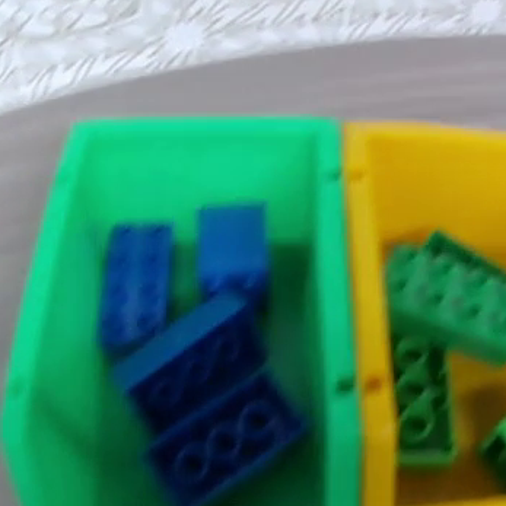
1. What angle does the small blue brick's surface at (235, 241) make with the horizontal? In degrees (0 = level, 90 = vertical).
1°.
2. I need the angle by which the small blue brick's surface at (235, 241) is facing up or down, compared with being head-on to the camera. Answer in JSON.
{"direction": "up", "degrees": 35}
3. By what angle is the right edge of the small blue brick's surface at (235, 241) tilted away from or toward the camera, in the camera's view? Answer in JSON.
{"direction": "toward", "degrees": 3}
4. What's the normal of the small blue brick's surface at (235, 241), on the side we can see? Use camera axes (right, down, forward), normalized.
[-0.02, -0.56, -0.83]
